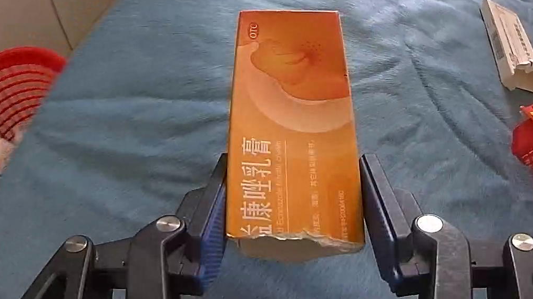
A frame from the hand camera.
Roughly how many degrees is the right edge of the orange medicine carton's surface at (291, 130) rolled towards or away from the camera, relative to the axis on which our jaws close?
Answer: 5 degrees away
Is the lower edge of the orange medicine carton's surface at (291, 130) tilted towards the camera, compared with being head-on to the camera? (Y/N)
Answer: Y
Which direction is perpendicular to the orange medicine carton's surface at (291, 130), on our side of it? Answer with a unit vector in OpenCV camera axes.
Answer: (0.01, -0.36, -0.93)
